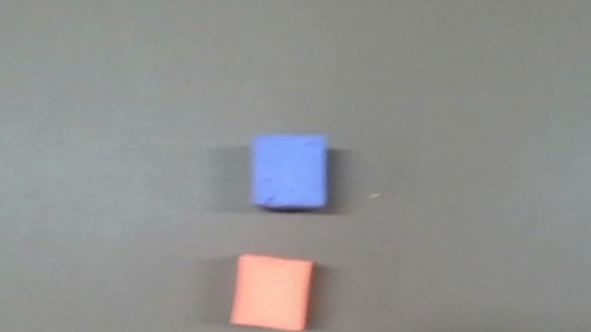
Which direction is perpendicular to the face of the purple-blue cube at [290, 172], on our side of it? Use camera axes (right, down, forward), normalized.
[-0.04, -0.08, -1.00]

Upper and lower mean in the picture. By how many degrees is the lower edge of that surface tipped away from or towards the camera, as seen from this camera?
4 deg towards

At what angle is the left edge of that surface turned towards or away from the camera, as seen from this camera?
3 deg away

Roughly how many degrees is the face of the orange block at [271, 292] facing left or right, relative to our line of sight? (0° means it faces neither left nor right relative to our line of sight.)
4 deg left

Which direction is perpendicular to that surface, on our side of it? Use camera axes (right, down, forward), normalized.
[-0.03, -0.13, -0.99]

